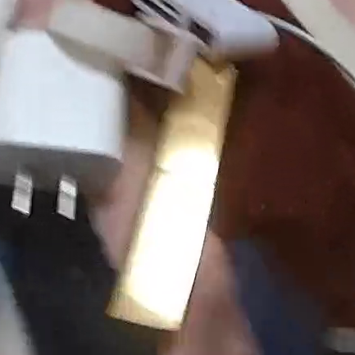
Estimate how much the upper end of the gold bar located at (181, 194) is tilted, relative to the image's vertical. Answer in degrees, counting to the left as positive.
-13
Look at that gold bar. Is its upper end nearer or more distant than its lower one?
more distant
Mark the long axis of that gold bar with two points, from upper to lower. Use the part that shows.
(210, 60) and (147, 327)
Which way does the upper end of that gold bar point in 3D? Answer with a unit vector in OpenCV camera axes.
(0.20, -0.86, 0.48)
